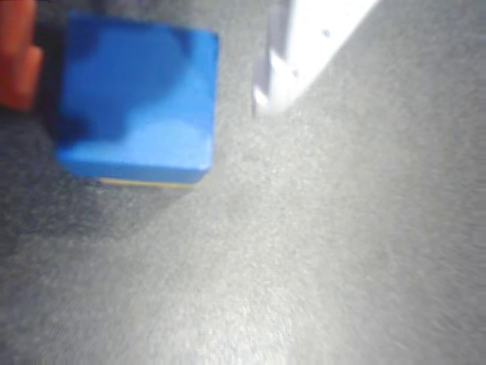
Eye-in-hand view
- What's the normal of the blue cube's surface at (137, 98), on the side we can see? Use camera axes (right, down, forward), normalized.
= x=0.17, y=-0.05, z=-0.98
